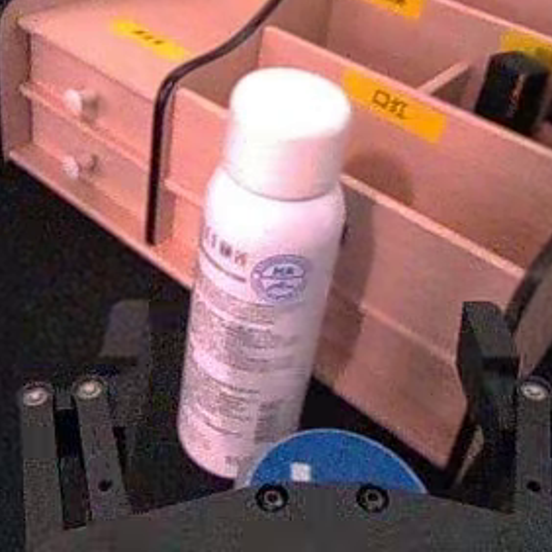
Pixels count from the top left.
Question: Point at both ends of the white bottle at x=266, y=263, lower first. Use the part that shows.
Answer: x=228, y=478 and x=300, y=70

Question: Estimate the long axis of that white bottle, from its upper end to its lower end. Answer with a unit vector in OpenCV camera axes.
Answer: (-0.15, 0.77, 0.62)

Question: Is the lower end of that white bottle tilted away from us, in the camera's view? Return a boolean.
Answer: True

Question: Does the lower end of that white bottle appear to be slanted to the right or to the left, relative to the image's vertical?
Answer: To the left

